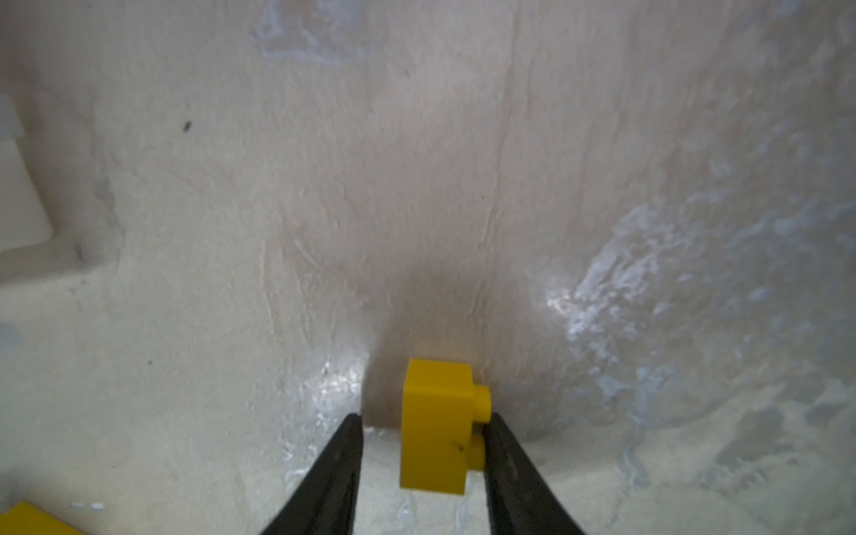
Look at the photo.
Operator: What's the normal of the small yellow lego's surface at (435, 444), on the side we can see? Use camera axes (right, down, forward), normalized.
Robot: (-0.06, 0.17, -0.98)
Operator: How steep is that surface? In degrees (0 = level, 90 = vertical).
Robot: 4 degrees
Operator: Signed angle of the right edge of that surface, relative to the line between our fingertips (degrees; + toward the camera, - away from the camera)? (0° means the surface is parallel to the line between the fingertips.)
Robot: 5
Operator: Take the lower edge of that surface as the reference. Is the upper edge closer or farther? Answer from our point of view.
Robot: closer
